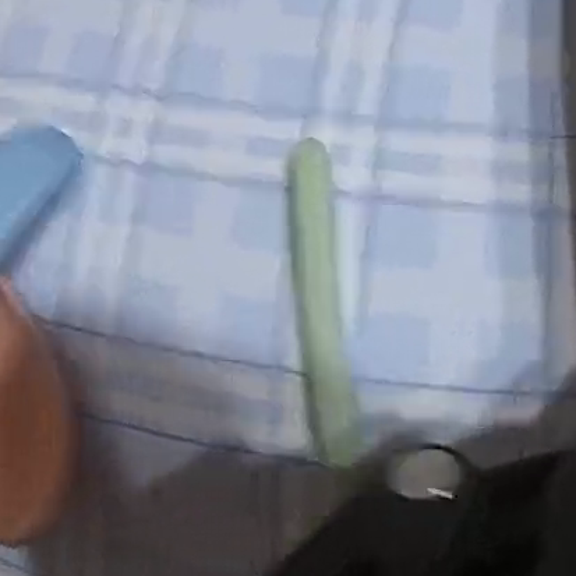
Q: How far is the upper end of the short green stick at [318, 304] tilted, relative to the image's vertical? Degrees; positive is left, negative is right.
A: 6
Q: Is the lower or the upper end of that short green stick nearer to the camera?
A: lower
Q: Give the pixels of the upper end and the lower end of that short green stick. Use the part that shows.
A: [307, 138] and [343, 467]
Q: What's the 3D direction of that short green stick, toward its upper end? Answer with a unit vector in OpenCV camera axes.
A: x=-0.05, y=-0.96, z=0.29
